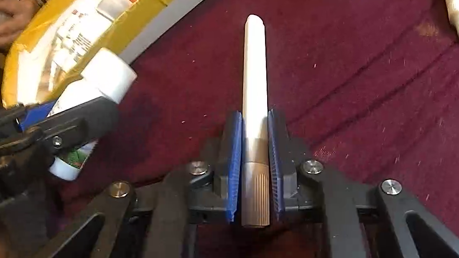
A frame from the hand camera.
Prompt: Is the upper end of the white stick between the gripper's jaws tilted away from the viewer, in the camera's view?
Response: Yes

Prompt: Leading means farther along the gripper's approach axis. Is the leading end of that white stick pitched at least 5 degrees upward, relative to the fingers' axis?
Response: Yes

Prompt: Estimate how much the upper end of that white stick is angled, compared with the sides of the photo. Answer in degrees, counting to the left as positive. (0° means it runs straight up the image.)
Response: 1

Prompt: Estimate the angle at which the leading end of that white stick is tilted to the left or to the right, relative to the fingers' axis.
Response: 0 degrees

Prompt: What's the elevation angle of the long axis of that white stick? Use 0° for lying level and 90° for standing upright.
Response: 10 degrees

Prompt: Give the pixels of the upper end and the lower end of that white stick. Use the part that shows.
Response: [254, 15] and [256, 226]

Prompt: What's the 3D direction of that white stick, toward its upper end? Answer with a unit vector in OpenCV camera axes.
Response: [0.05, -0.85, 0.52]

